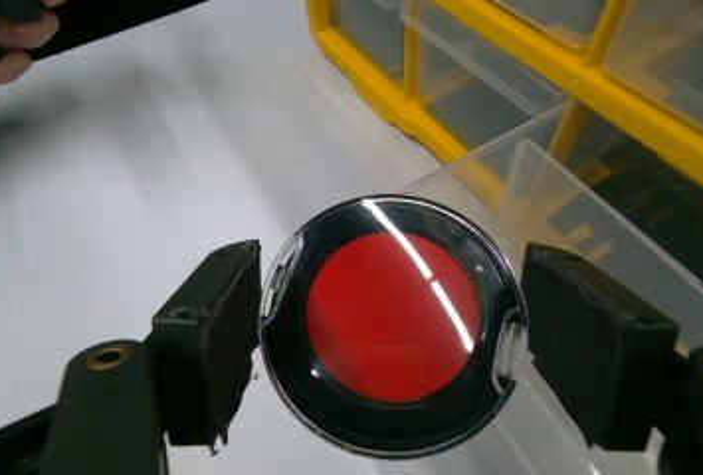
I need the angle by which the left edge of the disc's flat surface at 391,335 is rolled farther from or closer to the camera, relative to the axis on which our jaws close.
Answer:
5 degrees farther
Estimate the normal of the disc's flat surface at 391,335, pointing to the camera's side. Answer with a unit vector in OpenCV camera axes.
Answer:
(-0.07, -0.29, -0.95)
